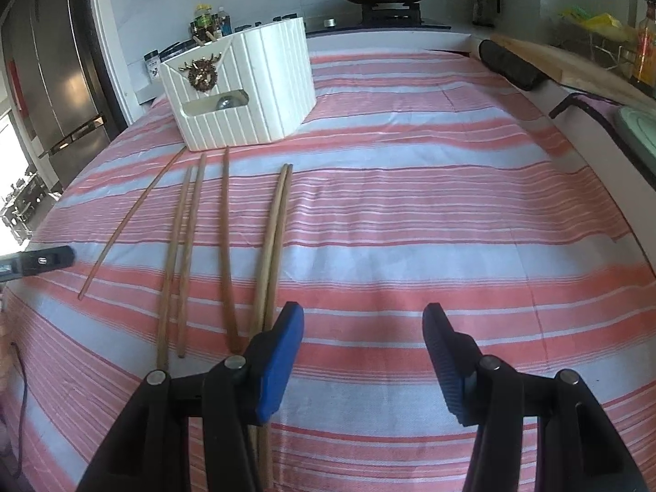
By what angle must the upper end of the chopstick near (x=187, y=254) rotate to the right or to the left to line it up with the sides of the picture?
turn it left by 6 degrees
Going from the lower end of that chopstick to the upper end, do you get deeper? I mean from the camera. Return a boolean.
true
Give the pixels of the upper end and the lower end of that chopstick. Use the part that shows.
(x=206, y=152) and (x=183, y=357)
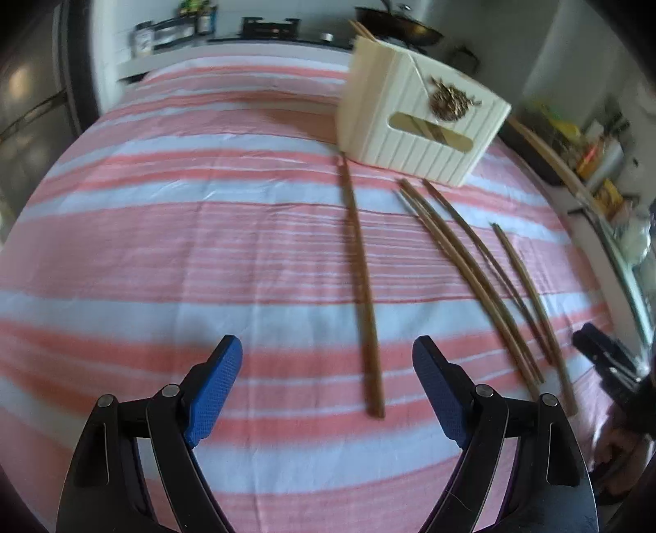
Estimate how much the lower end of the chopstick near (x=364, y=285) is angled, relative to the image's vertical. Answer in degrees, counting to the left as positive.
-8
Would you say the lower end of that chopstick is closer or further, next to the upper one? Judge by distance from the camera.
closer
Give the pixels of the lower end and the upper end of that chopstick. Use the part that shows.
(x=378, y=419) and (x=342, y=152)
